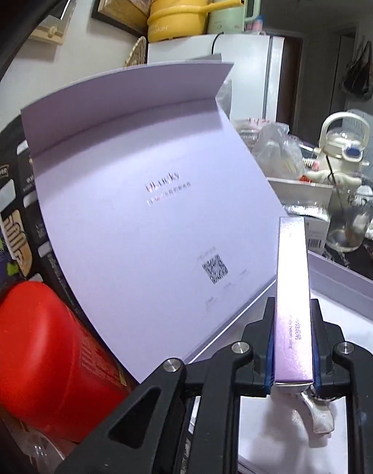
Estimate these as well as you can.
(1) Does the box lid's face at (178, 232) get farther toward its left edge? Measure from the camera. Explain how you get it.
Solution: Normal (right, down, forward): [0.27, -0.27, -0.93]
Result: No.
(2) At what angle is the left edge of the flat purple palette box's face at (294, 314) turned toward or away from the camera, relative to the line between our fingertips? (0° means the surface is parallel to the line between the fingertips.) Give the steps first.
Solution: Normal (right, down, forward): [-0.32, -0.69, -0.65]
Line between the fingertips: [0.90, 0.00, -0.44]
Result: 0 degrees.
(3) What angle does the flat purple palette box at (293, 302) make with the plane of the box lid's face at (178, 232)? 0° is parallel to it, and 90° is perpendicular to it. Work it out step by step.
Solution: Ends: upper (293, 216); lower (293, 387)
Axis, lower to upper (right, down, forward): [0.31, -0.73, 0.61]
Other normal: [0.27, -0.27, -0.93]
Result: 17 degrees.
